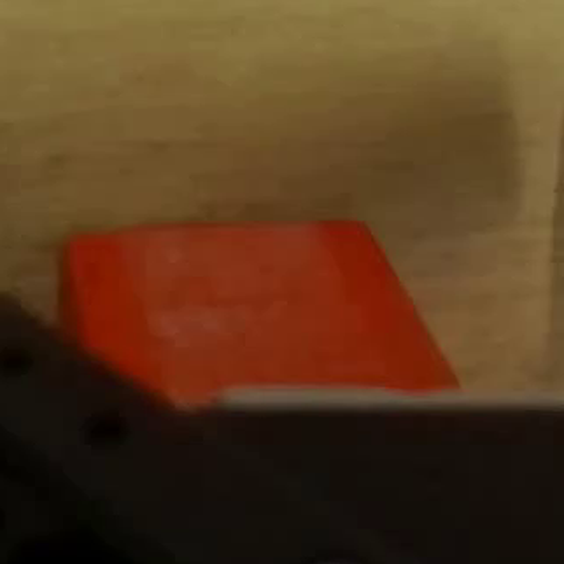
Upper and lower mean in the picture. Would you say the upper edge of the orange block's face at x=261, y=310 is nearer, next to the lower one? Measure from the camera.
no
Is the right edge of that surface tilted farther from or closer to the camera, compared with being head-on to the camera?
farther
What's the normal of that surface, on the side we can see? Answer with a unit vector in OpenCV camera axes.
x=0.10, y=-0.84, z=-0.54
